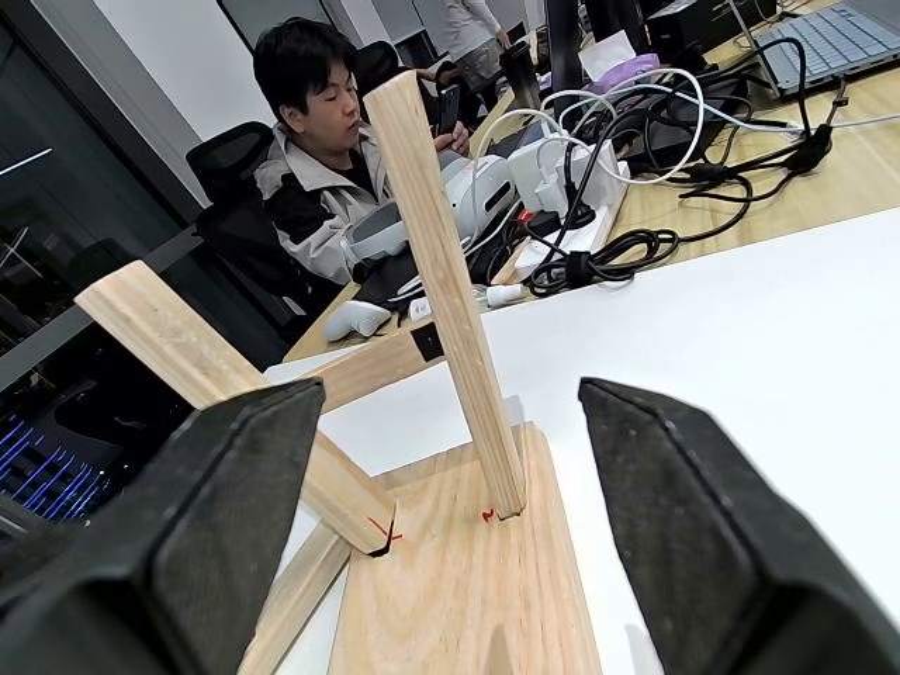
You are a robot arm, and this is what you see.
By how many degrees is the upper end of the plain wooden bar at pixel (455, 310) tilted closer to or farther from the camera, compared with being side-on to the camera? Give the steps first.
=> Ends: upper (386, 80); lower (516, 514)
Axis, lower to upper (right, down, forward): (-0.28, -0.90, -0.34)
Result: 21° closer
